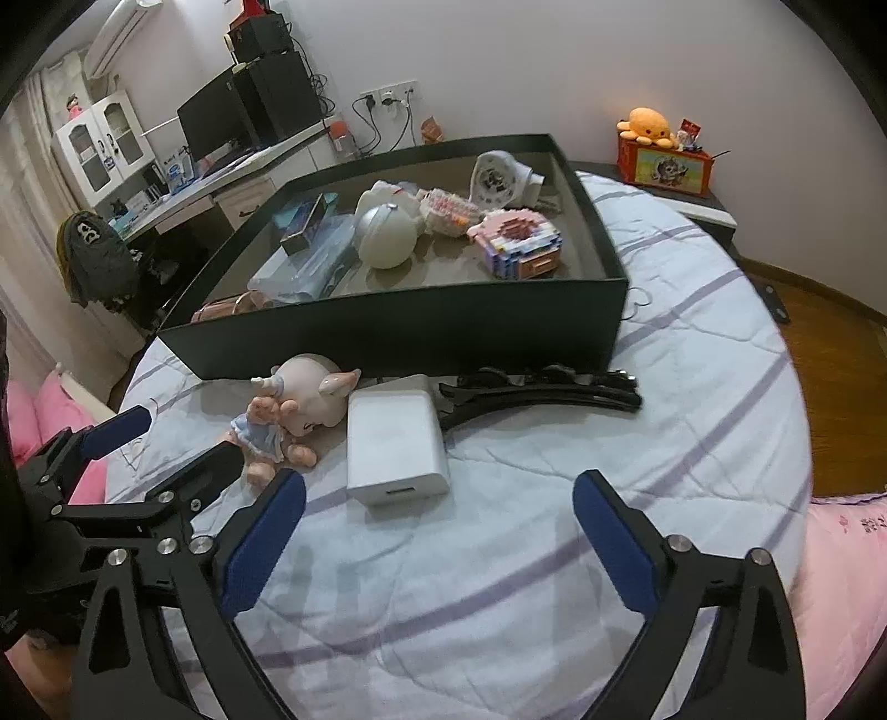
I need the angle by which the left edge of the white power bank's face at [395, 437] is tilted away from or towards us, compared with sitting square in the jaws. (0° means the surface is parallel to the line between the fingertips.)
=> Away by 12 deg
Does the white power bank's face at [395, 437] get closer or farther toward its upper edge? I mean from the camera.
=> Farther
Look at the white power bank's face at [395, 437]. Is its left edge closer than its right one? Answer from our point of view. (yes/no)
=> No
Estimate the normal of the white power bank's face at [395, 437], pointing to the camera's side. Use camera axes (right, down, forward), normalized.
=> (-0.19, -0.64, -0.74)
